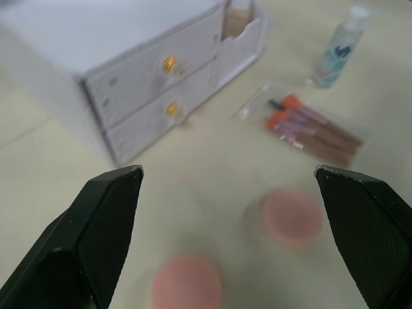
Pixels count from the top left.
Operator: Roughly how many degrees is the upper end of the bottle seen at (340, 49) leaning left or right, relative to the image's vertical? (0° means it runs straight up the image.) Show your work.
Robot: Ends: upper (364, 6); lower (321, 86)
Result: Right by 28 degrees
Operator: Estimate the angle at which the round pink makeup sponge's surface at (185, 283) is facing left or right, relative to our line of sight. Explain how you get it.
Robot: Normal (right, down, forward): x=0.08, y=-0.59, z=-0.80
Result: Right by 1 degree
